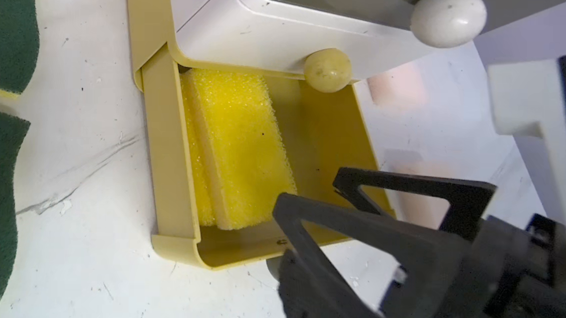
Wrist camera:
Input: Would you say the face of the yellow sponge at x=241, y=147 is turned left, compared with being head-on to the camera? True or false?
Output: False
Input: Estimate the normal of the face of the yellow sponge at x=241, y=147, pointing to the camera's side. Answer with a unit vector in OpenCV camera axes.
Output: x=0.72, y=-0.14, z=-0.68
